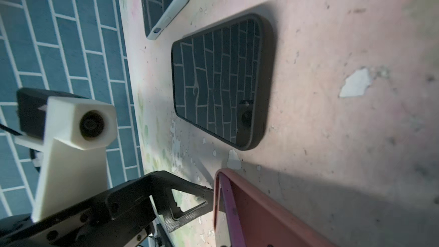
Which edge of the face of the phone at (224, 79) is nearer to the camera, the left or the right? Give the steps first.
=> Normal (right, down, forward): (-0.85, 0.05, -0.53)
Result: Right.
